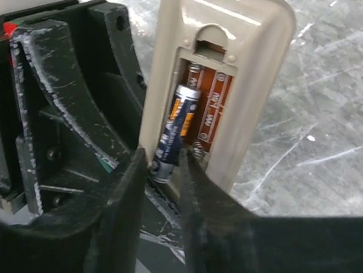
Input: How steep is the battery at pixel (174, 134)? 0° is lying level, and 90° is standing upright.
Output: 11°
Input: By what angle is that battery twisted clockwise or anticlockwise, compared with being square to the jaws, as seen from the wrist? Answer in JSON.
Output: {"direction": "clockwise", "degrees": 19}
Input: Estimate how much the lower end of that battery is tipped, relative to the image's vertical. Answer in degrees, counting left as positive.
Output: 20
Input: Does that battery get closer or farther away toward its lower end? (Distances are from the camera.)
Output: Farther away
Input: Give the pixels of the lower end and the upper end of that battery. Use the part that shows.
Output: (156, 181) and (191, 88)
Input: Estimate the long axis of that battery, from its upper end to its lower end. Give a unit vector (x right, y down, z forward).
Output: (-0.31, 0.82, 0.48)
